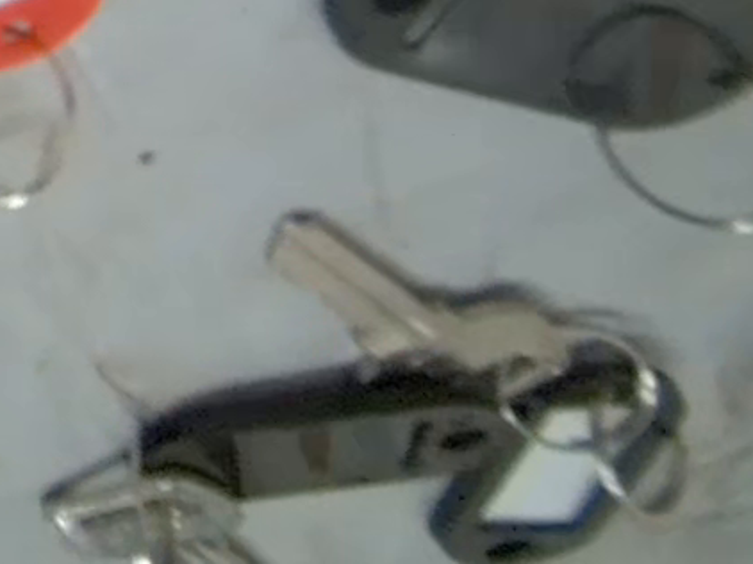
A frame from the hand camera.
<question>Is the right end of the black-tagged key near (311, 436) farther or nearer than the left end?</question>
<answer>Farther.</answer>
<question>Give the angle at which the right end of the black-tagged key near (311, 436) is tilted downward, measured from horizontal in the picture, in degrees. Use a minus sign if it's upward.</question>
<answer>-7</answer>
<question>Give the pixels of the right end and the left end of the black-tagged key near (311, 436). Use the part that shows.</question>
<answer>(502, 414) and (138, 456)</answer>
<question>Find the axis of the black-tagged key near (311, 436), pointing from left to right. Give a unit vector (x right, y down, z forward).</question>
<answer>(0.87, -0.27, 0.42)</answer>
